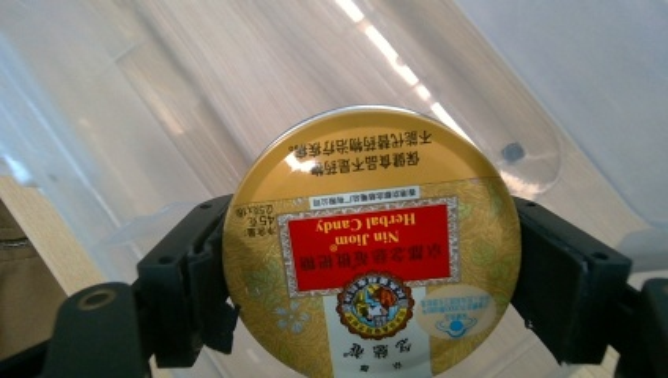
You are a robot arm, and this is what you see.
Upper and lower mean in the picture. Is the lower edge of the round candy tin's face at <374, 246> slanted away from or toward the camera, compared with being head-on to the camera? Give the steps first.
Normal (right, down, forward): x=0.01, y=0.16, z=-0.99
Result: away from the camera
